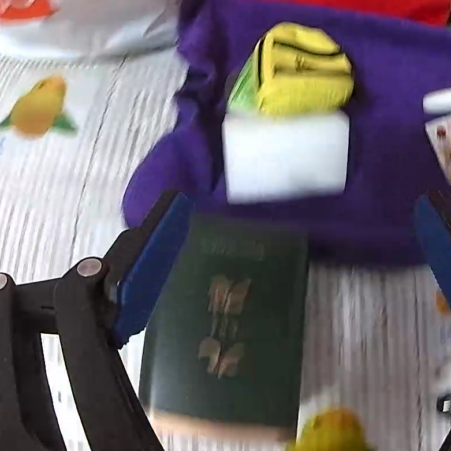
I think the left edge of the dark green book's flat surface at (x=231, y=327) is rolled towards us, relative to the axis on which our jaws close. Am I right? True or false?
True.
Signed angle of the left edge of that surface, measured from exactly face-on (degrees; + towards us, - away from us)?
-1
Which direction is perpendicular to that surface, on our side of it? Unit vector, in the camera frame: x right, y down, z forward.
(-0.03, -0.26, -0.97)
